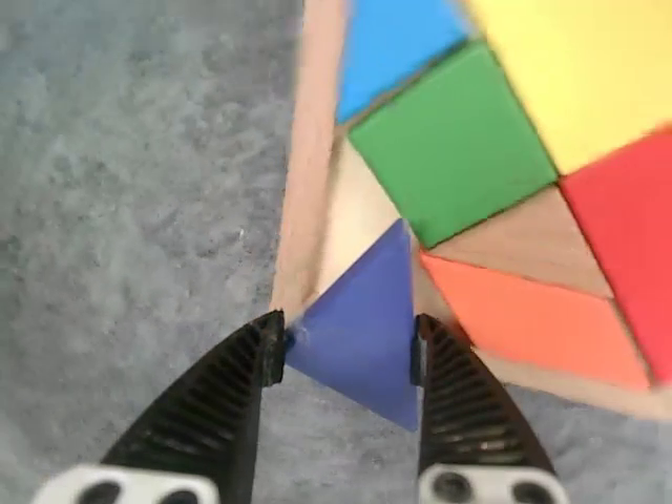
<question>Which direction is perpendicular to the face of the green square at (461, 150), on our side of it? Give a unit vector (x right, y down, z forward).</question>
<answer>x=-0.10, y=0.49, z=-0.87</answer>
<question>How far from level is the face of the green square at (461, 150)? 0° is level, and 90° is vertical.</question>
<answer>2 deg.</answer>
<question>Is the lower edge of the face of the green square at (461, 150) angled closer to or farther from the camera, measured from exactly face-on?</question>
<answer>Farther.</answer>
